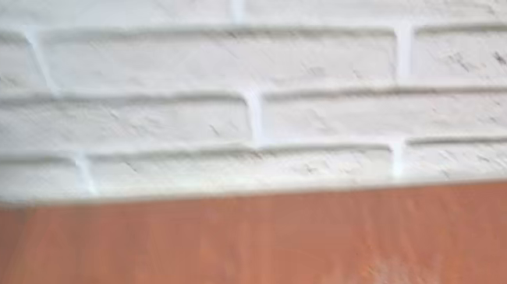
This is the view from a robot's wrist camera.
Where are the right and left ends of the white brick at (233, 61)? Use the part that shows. (396, 56) and (48, 67)
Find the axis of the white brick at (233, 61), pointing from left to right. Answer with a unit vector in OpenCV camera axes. [0.99, -0.11, -0.10]
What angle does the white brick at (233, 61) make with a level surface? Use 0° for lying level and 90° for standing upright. 1 deg
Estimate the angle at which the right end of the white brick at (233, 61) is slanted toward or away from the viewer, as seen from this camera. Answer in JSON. {"direction": "toward", "degrees": 7}
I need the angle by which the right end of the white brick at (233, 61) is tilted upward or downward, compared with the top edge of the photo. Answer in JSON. {"direction": "up", "degrees": 2}
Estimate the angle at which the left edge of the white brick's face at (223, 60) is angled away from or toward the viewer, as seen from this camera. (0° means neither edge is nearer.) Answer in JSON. {"direction": "away", "degrees": 5}
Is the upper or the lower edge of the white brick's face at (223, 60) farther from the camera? lower
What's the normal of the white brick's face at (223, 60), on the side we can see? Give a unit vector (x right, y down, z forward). [-0.05, 0.35, -0.93]
